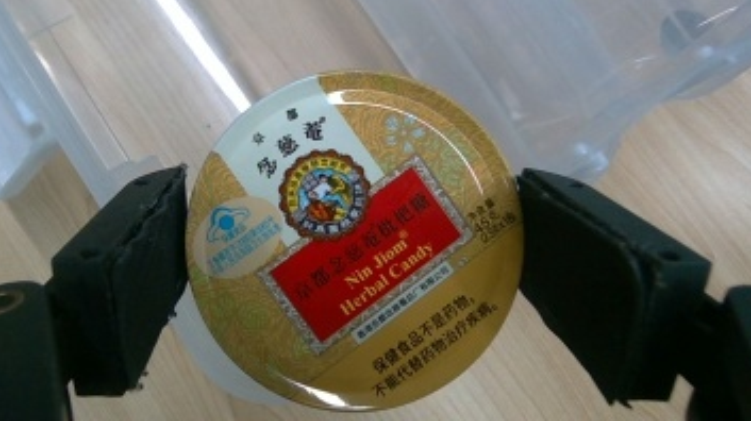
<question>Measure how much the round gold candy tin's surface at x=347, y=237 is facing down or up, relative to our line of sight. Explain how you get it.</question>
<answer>Normal (right, down, forward): x=0.18, y=0.07, z=-0.98
Result: down by 7 degrees</answer>
